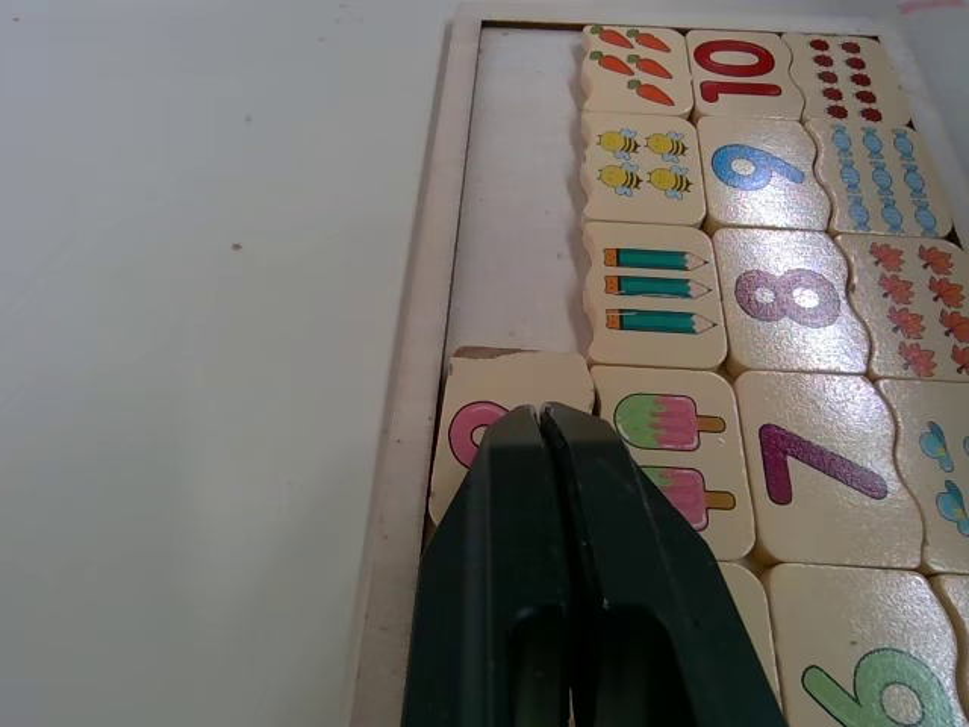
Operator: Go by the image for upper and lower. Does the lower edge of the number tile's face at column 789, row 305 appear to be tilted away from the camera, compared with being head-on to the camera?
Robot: no
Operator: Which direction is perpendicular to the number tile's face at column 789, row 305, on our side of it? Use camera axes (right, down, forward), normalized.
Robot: x=0.00, y=-0.48, z=-0.87
